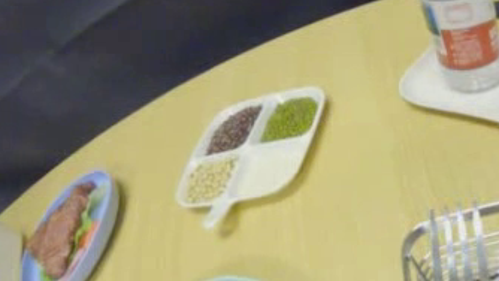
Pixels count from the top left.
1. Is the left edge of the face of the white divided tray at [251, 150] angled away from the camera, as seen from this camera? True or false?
true
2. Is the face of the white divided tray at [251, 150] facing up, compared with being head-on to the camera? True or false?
true
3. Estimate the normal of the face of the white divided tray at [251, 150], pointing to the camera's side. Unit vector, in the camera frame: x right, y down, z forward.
(-0.51, -0.66, -0.55)
